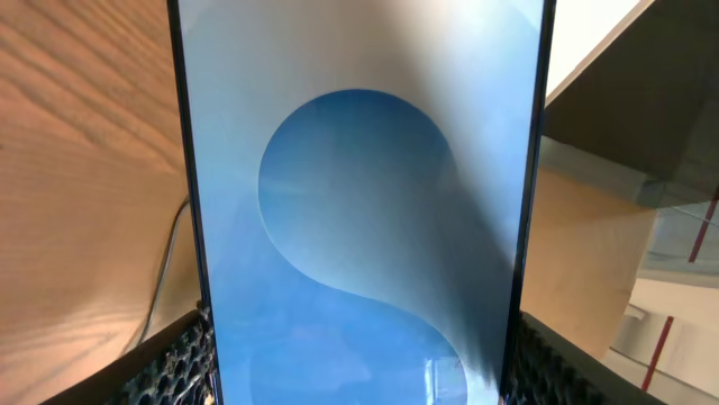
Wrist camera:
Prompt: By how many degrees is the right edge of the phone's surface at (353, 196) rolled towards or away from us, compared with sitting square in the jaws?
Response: 0°.

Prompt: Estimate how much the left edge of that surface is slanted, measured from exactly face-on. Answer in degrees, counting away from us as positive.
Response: 1

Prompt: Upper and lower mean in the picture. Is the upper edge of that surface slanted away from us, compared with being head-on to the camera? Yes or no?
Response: No.

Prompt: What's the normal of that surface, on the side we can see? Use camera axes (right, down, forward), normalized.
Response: x=-0.01, y=0.24, z=-0.97

